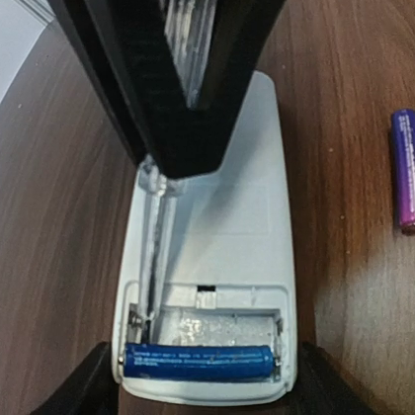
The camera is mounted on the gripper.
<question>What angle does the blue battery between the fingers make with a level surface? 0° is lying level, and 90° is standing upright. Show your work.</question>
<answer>Ends: right column 274, row 363; left column 124, row 359
Axis, left to right (right, down, forward): (1.00, 0.06, 0.07)
Up: (-0.54, -0.39, -0.75)
Result: 37 degrees</answer>
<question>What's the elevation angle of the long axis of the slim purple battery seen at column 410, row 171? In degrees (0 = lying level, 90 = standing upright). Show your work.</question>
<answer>Ends: upper column 403, row 109; lower column 413, row 233
Axis, lower to upper (right, down, forward): (0.18, -0.93, 0.31)
Up: (-0.54, -0.39, -0.75)
Result: 2 degrees</answer>
